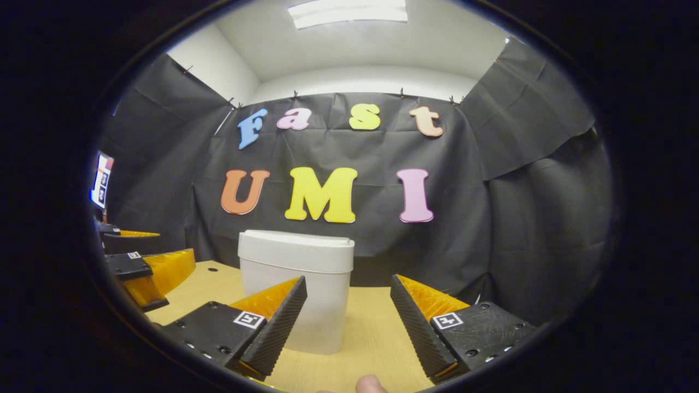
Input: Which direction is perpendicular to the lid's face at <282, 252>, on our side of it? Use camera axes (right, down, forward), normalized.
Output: x=-0.04, y=-0.19, z=-0.98
